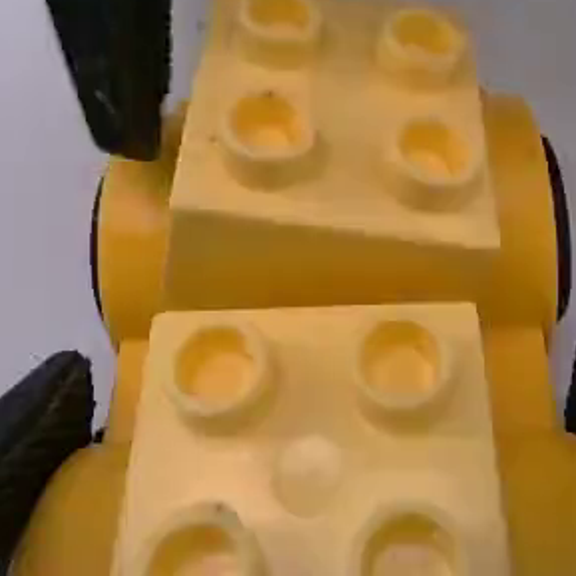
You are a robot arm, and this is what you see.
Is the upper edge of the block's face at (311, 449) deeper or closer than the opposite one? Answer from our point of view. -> Deeper
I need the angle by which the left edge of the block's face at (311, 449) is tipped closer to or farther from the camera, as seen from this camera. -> 5 degrees farther
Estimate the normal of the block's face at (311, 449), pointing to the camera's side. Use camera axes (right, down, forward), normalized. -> x=-0.11, y=-0.44, z=-0.89
